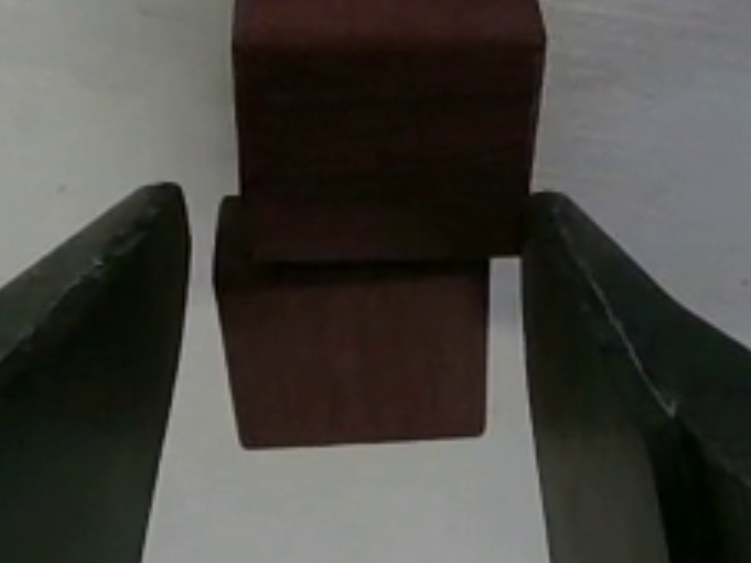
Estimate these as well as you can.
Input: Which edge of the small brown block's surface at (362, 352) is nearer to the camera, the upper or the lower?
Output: upper
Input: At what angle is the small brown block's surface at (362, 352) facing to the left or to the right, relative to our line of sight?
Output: 2° right
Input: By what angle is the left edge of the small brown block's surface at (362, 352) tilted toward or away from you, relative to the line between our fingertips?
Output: 3° toward
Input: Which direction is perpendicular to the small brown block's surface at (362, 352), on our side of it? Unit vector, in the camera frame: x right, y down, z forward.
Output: (0.03, 0.72, -0.69)
